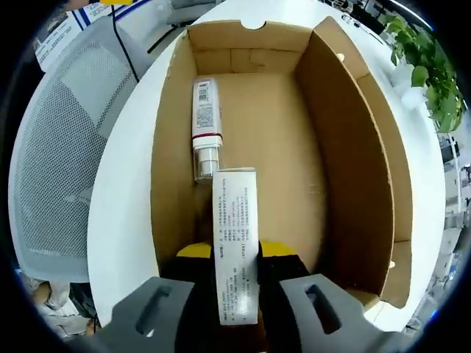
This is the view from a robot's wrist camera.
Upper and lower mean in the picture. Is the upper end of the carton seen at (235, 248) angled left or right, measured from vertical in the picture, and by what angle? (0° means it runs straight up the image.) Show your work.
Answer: Ends: upper (231, 168); lower (240, 325)
Result: 3 deg left
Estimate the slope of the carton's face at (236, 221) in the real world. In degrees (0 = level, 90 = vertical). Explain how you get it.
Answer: Normal (right, down, forward): x=0.04, y=-0.19, z=-0.98
Up: x=-0.01, y=-0.19, z=-0.98
Result: 3 deg
